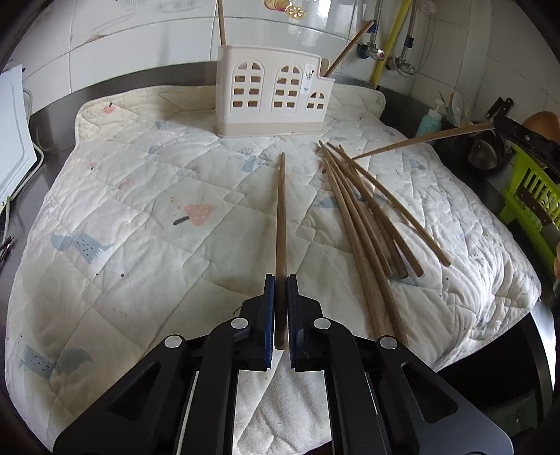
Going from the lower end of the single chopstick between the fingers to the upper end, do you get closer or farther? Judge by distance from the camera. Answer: Farther.
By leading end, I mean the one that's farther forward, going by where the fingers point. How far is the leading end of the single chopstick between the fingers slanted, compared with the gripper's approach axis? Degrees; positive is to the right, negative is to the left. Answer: 0
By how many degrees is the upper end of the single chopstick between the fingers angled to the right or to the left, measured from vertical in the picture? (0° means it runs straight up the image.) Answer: 0 deg.
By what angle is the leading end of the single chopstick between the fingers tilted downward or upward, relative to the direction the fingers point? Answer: 25 deg up.
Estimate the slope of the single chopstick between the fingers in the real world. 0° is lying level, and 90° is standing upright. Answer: 5 deg.
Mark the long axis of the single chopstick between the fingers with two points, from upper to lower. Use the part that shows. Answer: (281,152) and (281,349)
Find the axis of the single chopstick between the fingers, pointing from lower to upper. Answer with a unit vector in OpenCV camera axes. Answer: x=0.01, y=-0.65, z=0.76
